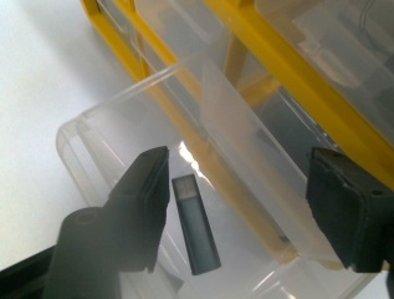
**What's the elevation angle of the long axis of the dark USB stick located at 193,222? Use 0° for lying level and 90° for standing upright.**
3 degrees

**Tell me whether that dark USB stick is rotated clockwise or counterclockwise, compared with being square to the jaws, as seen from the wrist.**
Counterclockwise

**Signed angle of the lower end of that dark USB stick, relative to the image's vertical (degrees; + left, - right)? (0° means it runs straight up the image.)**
-14

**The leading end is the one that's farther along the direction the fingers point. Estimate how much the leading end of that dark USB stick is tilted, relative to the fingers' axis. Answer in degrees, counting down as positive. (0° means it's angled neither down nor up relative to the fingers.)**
-55

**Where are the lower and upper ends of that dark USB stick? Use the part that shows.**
205,272 and 182,176

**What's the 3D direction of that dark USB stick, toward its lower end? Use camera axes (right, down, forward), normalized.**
(0.24, 0.93, -0.29)

